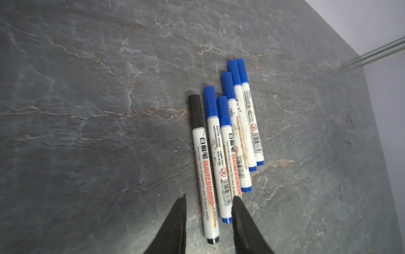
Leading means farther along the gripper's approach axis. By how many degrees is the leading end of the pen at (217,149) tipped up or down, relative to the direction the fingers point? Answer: 54° up
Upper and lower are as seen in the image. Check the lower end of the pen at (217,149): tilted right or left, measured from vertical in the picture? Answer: right
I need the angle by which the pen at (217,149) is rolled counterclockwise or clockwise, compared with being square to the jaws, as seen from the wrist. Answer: 10° counterclockwise
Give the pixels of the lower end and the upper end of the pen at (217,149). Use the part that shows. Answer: (228,223) and (208,86)
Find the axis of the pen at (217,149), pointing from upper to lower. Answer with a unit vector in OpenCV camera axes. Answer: (0.14, 0.98, -0.15)
